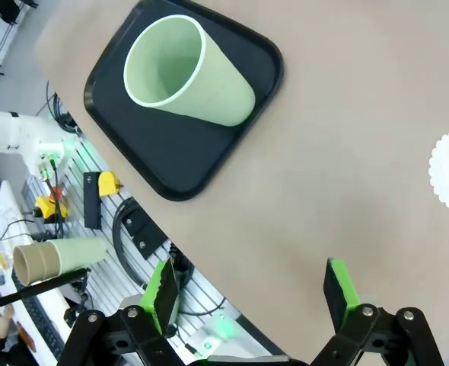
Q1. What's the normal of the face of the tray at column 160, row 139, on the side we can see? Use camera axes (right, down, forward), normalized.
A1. x=-0.42, y=0.01, z=-0.91

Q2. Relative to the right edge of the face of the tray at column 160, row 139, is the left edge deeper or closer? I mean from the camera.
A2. deeper

